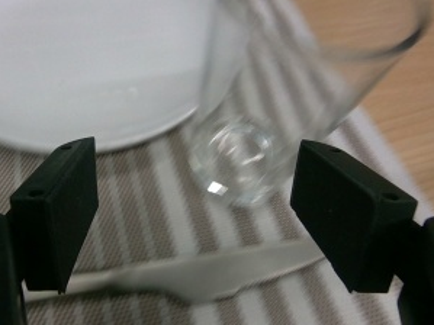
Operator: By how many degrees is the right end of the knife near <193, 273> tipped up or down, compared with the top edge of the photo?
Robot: 7 deg up
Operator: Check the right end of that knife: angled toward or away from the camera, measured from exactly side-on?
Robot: away from the camera
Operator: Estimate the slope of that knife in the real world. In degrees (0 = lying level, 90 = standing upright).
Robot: 0 deg
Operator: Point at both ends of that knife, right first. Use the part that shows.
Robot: <323, 258> and <66, 287>
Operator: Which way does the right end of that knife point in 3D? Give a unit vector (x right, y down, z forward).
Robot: [0.96, -0.07, 0.27]
